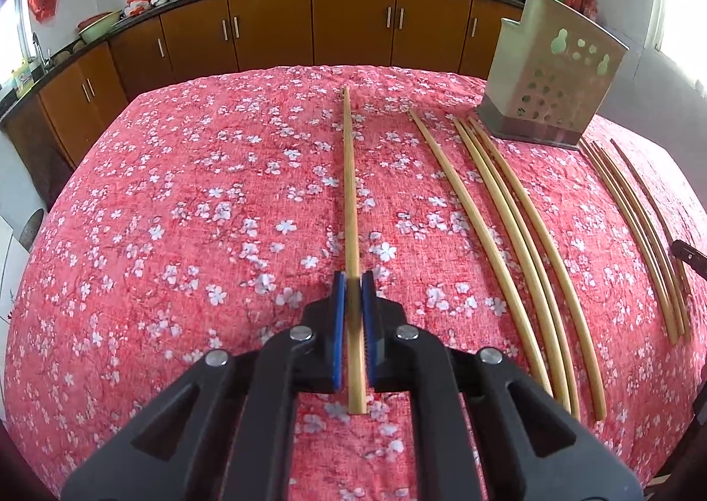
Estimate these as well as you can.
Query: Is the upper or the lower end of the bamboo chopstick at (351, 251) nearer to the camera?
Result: Lower
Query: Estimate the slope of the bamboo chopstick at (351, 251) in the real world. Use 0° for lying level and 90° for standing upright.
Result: 1°
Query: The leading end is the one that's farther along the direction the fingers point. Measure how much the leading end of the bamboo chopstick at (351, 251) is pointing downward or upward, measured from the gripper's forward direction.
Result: 36° up
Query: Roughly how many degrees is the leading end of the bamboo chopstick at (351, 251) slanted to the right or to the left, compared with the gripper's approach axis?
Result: 2° left
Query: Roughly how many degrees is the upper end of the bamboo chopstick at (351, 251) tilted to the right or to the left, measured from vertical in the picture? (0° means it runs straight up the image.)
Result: 2° left
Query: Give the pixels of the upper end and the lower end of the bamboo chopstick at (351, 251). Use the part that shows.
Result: (346, 86) and (357, 414)
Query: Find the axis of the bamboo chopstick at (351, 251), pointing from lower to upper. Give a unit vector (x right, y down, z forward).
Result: (-0.03, -0.85, 0.52)
